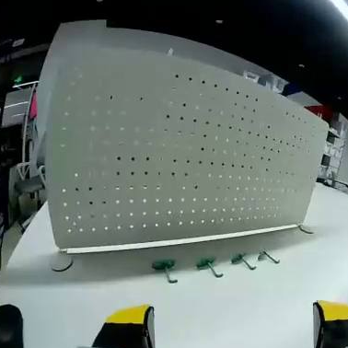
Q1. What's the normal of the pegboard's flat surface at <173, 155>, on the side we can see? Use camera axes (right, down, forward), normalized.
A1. (0.29, 0.23, -0.93)

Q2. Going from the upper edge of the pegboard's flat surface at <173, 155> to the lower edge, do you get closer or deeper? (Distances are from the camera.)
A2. deeper

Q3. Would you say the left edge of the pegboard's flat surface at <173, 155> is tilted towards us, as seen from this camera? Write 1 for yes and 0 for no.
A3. 1

